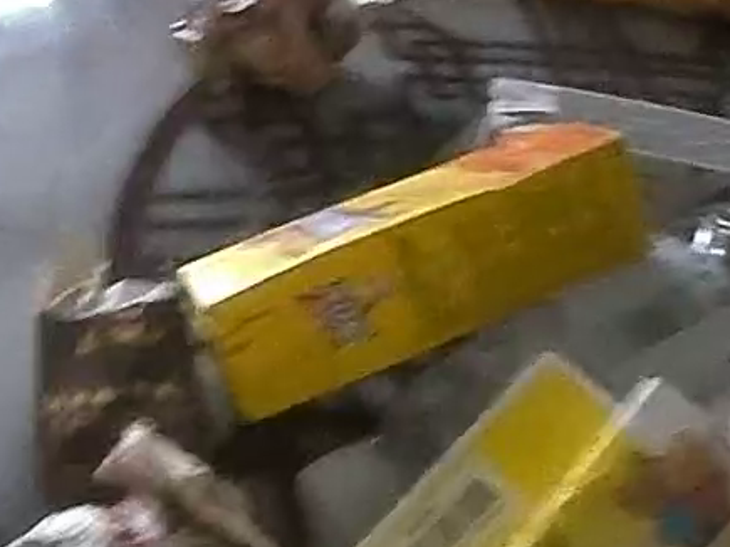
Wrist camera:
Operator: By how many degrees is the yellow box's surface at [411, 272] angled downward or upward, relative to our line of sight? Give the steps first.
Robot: Normal (right, down, forward): (0.22, 0.09, -0.97)
Result: down by 5°
